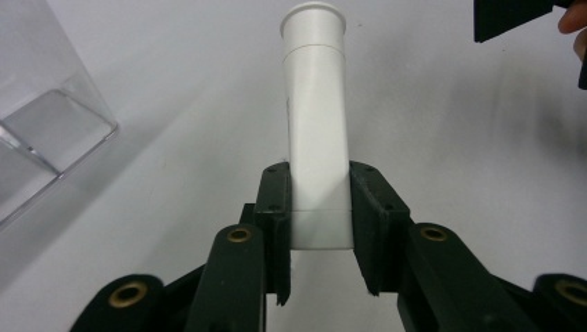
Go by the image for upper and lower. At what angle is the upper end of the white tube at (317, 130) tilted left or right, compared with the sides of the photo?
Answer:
Left by 2 degrees
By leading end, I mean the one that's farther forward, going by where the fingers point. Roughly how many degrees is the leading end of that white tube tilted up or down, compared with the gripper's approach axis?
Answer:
Up by 58 degrees
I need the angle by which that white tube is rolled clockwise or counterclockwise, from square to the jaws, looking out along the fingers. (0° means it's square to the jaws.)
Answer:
Counterclockwise by 1 degree
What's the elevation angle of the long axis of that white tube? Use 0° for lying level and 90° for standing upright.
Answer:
17 degrees
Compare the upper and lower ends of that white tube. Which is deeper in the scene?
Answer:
The upper end
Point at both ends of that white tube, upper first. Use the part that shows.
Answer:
(311, 2) and (322, 249)
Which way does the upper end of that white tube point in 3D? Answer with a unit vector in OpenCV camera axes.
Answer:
[-0.02, -0.97, 0.25]
